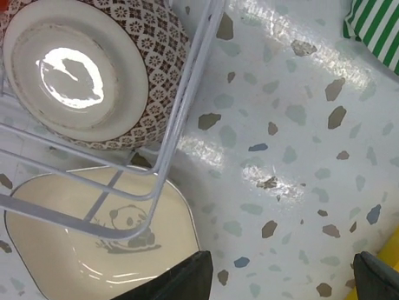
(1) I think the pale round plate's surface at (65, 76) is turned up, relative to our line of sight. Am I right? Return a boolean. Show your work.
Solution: Normal (right, down, forward): x=-0.15, y=0.29, z=-0.95
Result: False
